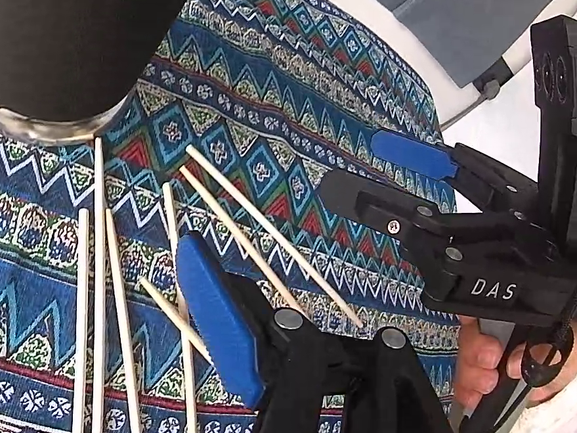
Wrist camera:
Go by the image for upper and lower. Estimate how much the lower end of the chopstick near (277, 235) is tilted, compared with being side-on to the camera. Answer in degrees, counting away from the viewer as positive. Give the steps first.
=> Ends: lower (361, 326); upper (187, 147)
Axis, upper to lower (right, down, forward): (0.66, 0.65, 0.39)
Result: 26
